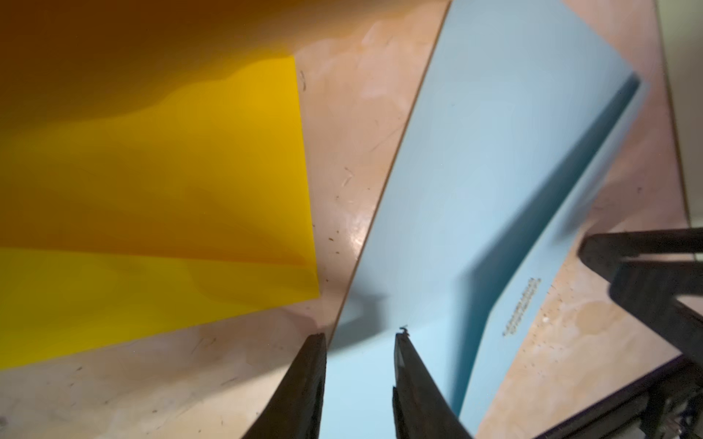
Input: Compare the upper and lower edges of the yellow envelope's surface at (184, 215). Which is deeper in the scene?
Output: Lower
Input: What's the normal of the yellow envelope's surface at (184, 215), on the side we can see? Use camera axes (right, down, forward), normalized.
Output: (0.27, 0.32, -0.91)
